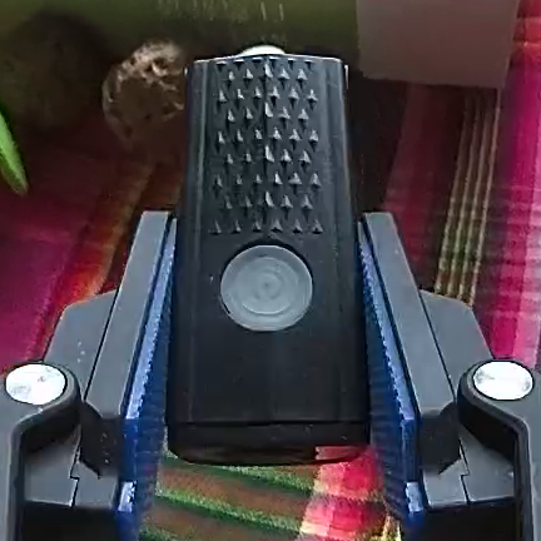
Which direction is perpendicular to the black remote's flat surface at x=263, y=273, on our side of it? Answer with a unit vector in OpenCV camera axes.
x=-0.09, y=-0.36, z=-0.93

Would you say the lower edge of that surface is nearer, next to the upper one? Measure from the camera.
yep

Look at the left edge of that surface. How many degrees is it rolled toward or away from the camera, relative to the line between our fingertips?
6 degrees away from the camera

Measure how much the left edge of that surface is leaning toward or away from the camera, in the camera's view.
6 degrees away from the camera

